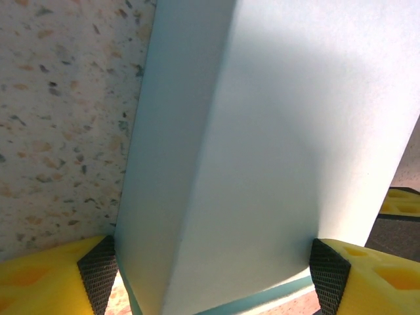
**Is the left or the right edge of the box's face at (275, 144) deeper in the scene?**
Right

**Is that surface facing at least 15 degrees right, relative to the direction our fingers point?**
Yes

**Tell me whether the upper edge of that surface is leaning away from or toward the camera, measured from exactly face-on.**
Toward

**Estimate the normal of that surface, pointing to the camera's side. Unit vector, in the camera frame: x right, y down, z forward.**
[0.48, 0.32, -0.82]

